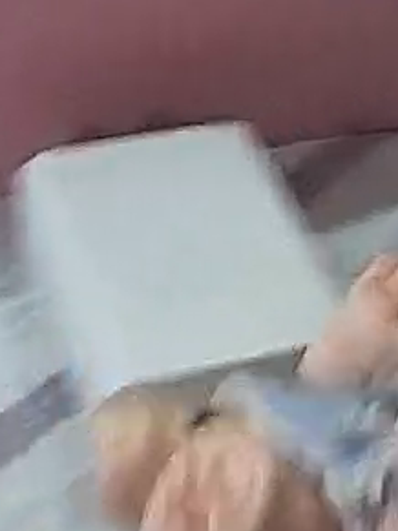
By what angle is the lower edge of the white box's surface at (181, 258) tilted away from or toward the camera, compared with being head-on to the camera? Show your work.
Normal (right, down, forward): x=0.02, y=-0.69, z=-0.72
Result: 44° toward
